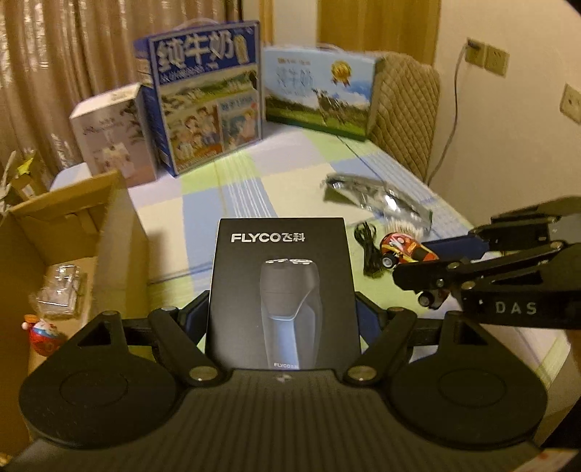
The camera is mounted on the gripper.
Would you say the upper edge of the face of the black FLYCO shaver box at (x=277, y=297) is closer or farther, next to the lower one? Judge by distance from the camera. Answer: Farther.
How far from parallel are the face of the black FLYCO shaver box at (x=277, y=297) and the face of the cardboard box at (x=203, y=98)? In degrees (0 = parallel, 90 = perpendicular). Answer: 82 degrees.
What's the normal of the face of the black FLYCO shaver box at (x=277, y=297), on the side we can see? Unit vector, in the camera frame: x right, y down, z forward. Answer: (0.02, -0.54, -0.84)
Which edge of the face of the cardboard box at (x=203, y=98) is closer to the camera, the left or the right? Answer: Left.
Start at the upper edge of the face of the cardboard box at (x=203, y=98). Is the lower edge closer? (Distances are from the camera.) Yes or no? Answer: No.
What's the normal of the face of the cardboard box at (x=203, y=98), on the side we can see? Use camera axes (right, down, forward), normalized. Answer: (0.67, 0.54, -0.50)
